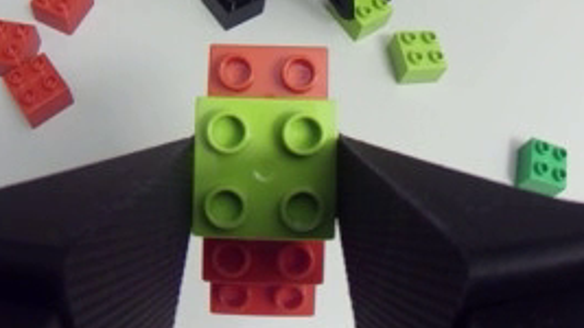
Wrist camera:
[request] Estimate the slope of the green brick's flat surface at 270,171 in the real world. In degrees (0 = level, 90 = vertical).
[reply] 29 degrees
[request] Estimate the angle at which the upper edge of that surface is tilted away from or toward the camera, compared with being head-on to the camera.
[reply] Toward by 6 degrees
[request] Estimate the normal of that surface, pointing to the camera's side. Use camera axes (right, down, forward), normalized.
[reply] (0.04, 0.09, -1.00)
